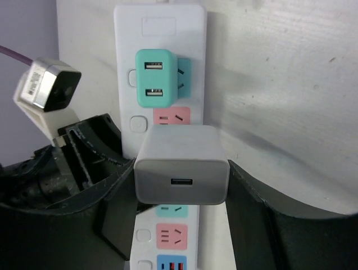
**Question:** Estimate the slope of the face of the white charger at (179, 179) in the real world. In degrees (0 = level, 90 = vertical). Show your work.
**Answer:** Normal (right, down, forward): [-0.04, 0.24, -0.97]
Up: [-0.73, 0.18, -0.66]
Result: 45°

